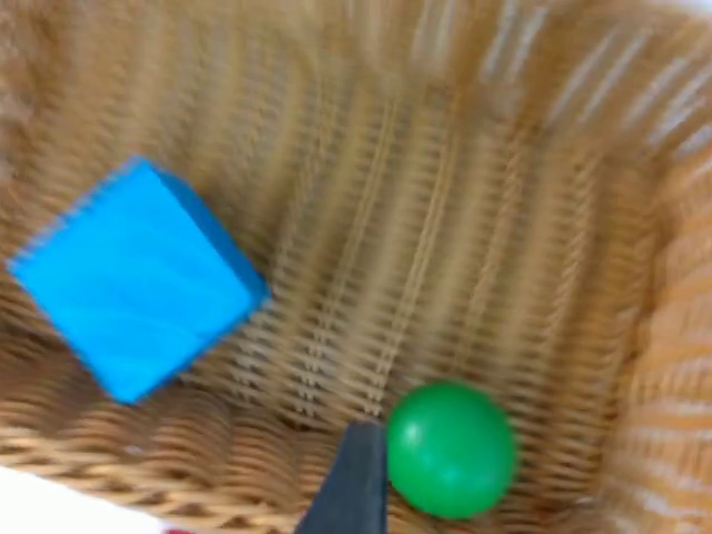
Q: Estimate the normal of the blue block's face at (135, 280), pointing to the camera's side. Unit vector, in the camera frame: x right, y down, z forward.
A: (0.01, 0.02, -1.00)
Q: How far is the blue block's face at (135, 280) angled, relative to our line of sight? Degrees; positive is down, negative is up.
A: 2
